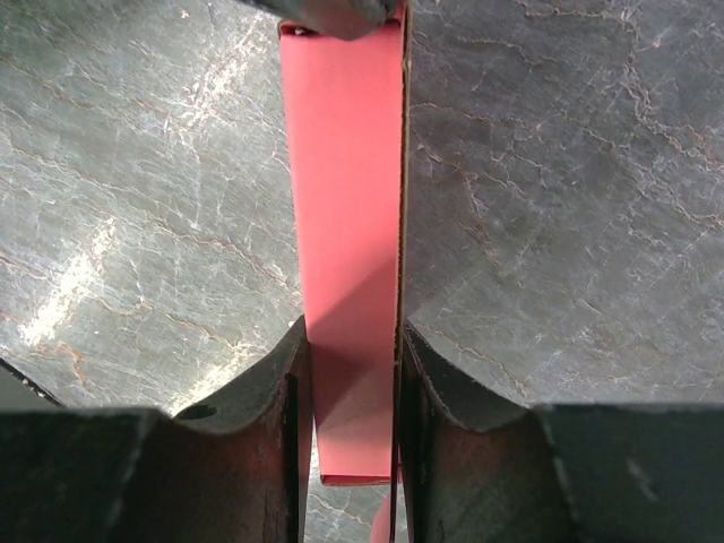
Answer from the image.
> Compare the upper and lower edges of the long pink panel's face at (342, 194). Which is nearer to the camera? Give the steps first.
Normal (right, down, forward): (-0.08, 0.47, -0.88)
Result: The upper edge.
